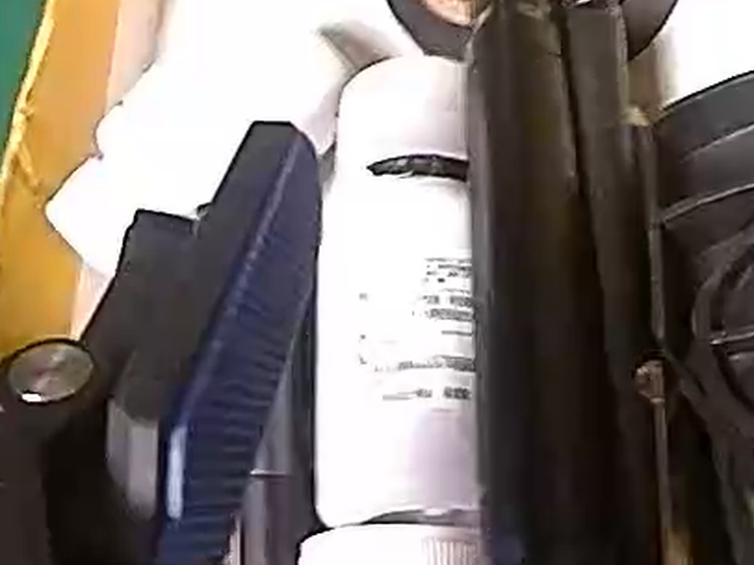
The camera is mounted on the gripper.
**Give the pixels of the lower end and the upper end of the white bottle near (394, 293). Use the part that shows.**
(390, 529) and (402, 55)

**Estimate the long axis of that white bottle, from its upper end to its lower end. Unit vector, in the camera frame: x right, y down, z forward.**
x=-0.04, y=0.89, z=-0.45

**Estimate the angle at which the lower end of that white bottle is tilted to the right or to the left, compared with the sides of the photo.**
left by 1 degree

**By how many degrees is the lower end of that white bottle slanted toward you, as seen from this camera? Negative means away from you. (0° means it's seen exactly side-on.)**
27

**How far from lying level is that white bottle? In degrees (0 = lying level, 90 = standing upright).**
4 degrees

